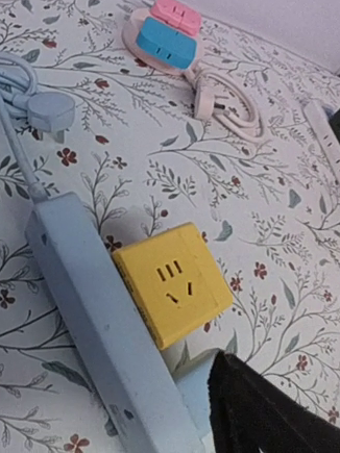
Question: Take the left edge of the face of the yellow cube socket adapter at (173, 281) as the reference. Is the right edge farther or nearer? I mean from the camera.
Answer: Farther.

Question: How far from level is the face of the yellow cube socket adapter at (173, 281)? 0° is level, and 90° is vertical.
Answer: 1°.

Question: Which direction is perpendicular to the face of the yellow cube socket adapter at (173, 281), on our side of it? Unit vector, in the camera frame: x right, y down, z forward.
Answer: [0.48, -0.42, -0.77]

